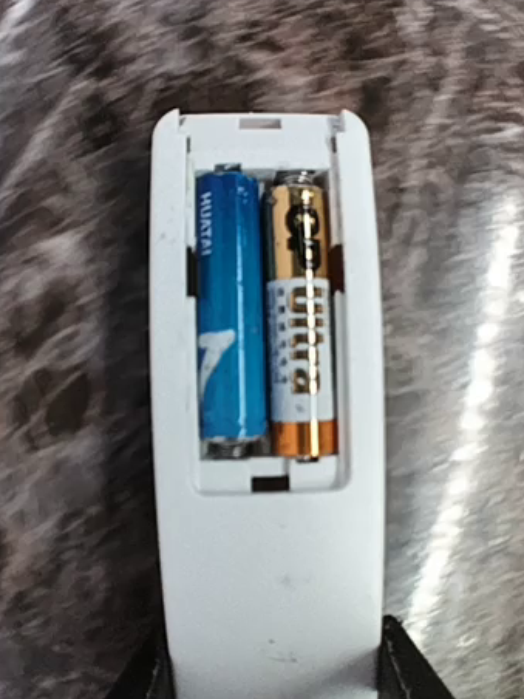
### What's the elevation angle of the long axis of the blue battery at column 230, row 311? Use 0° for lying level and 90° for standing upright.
1°.

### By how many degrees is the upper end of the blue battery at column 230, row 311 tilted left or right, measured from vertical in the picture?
1° left.

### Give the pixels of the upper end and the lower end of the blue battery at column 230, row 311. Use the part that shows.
column 228, row 169 and column 234, row 454

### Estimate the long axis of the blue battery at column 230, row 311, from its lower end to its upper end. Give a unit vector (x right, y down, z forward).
x=-0.03, y=-1.00, z=0.05

